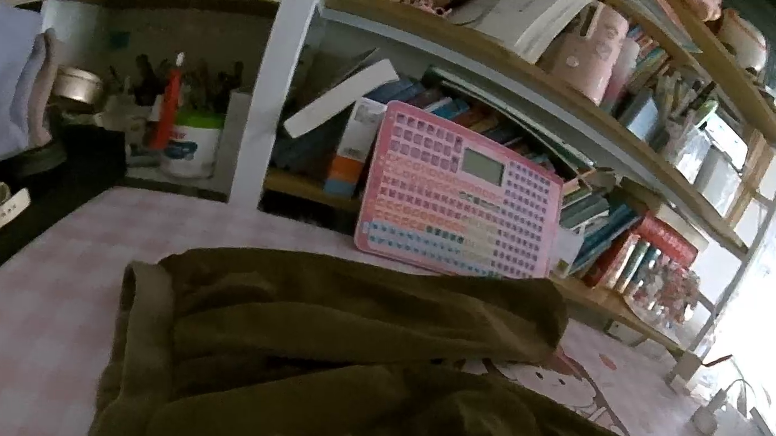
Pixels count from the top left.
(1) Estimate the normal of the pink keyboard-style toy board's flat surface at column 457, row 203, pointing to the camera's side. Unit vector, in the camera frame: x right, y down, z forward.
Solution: [0.35, -0.09, -0.93]
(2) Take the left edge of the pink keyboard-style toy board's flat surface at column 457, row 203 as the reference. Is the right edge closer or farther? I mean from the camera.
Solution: Farther
